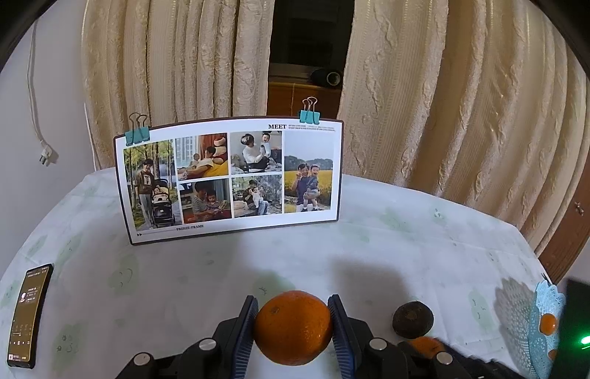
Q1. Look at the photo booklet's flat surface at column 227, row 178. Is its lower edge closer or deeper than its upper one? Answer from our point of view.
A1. Deeper.

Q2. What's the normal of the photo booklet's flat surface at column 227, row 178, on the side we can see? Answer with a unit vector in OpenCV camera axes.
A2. [0.30, 0.21, -0.93]

